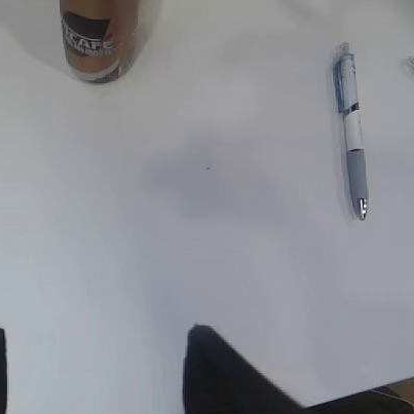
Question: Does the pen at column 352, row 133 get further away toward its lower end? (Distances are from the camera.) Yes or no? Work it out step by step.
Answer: Ends: lower column 363, row 219; upper column 341, row 44
Axis, upper to lower (right, down, forward): [0.06, 0.97, -0.25]
Result: No

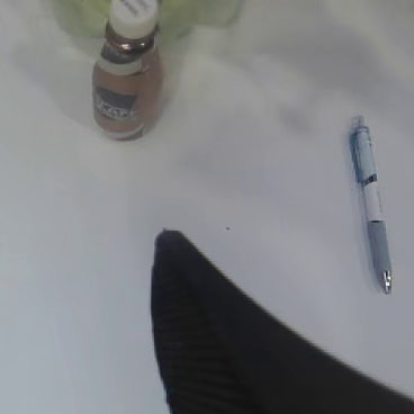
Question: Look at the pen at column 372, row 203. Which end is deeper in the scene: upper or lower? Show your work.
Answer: Ends: lower column 387, row 293; upper column 356, row 117
Axis, upper to lower (right, down, forward): [0.02, 0.95, -0.30]
Result: Upper

